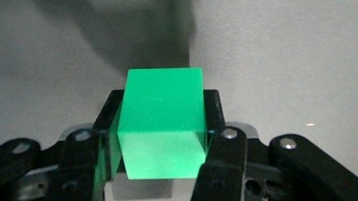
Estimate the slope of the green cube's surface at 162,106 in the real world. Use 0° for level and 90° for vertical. 90 degrees
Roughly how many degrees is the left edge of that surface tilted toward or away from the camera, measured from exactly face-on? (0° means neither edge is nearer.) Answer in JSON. {"direction": "away", "degrees": 2}
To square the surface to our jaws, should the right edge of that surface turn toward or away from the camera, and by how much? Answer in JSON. {"turn": "toward", "degrees": 2}
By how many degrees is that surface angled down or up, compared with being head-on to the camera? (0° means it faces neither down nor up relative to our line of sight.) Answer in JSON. {"direction": "up", "degrees": 36}
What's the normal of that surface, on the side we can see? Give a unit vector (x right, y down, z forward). x=0.01, y=-0.60, z=-0.80
